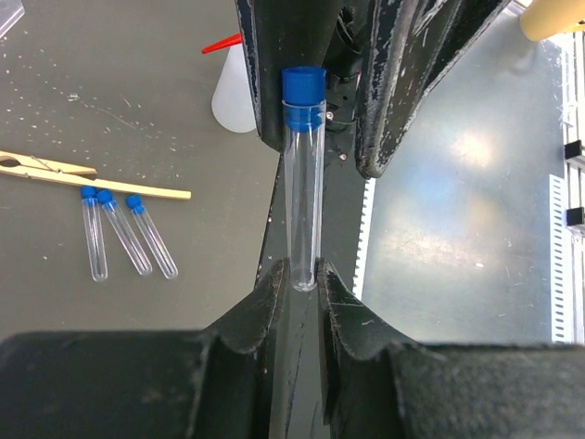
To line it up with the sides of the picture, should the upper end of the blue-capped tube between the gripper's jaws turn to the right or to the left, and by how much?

0°

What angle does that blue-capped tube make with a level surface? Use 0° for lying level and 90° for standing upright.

44°

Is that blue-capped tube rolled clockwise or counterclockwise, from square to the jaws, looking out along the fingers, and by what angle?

CW by 1°

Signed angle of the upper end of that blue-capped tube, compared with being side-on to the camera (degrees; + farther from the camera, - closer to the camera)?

-34

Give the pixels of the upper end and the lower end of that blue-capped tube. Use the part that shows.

(304, 66) and (304, 291)

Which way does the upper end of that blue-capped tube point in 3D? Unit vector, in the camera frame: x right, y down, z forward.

x=-0.02, y=-0.80, z=-0.59

